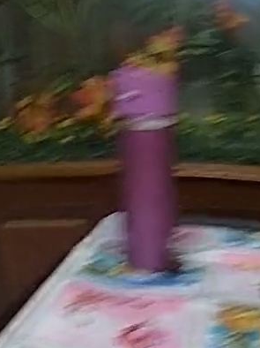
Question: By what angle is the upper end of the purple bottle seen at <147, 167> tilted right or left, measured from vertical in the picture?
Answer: 1° left

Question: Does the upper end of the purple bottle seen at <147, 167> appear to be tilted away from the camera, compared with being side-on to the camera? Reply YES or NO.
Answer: NO

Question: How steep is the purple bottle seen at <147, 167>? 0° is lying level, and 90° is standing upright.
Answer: 88°

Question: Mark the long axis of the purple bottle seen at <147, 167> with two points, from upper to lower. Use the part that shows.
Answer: <145, 65> and <148, 271>

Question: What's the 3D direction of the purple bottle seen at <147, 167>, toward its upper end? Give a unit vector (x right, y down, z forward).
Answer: [-0.01, -0.98, -0.18]

